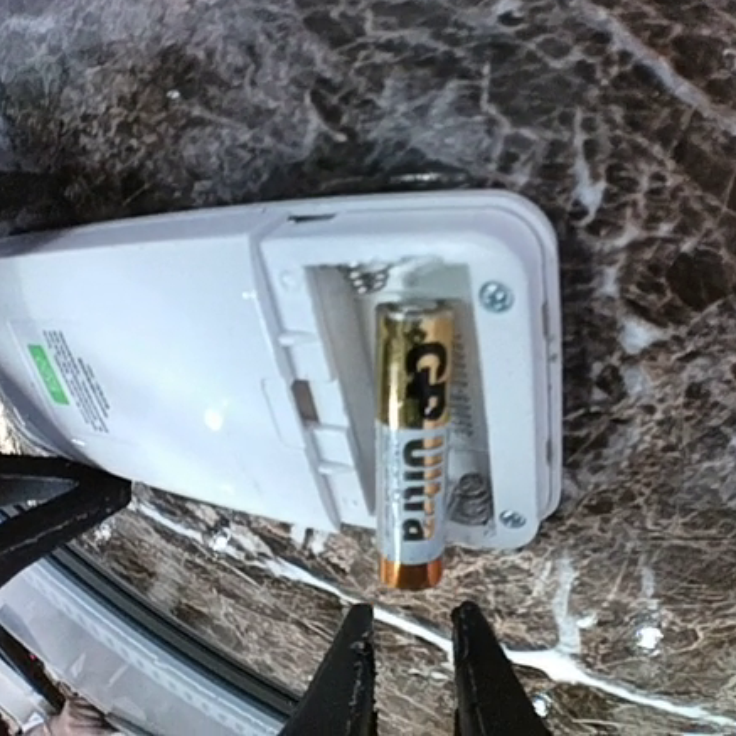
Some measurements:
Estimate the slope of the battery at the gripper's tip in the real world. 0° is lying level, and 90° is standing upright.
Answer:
13°
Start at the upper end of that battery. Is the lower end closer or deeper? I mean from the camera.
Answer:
deeper
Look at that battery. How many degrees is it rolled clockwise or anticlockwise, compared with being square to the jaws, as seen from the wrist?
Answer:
clockwise by 2°
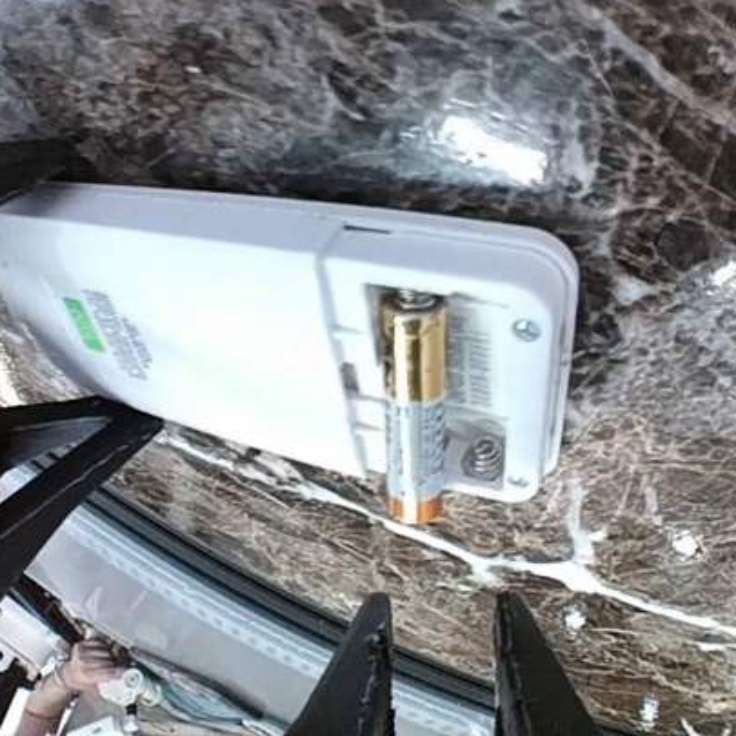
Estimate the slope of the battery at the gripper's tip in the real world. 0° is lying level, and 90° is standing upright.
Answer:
8°
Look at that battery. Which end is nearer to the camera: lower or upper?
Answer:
upper
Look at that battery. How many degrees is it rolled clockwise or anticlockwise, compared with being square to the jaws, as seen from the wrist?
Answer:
clockwise by 2°
